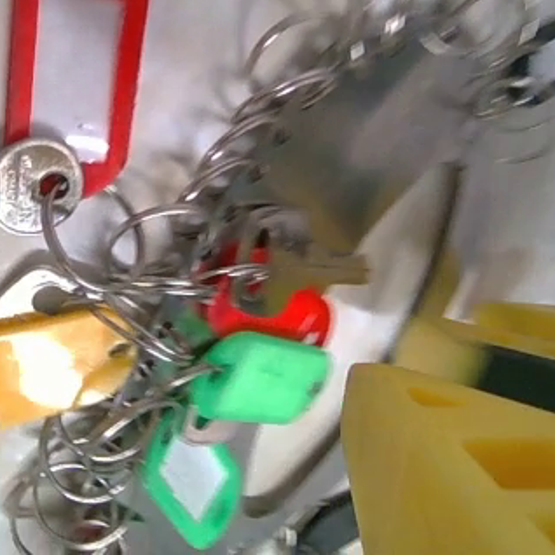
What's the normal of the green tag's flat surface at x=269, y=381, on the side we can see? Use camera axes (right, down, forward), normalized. [0.64, 0.50, -0.58]
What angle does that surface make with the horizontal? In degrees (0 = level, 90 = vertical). 2 degrees.
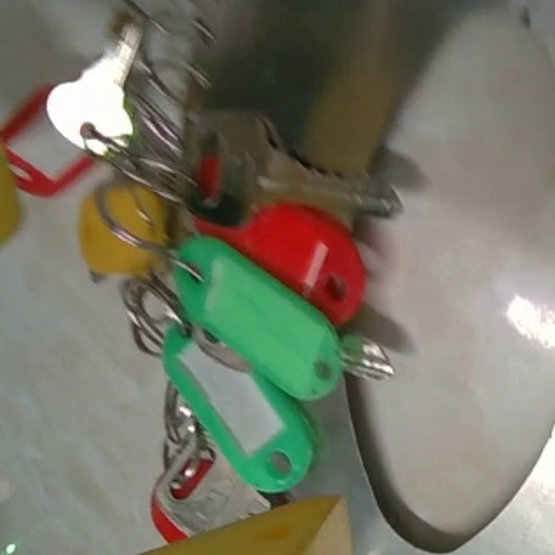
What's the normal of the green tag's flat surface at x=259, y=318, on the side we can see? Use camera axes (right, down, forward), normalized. [-0.66, 0.22, -0.72]
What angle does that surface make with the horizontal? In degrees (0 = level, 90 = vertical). 5 degrees.
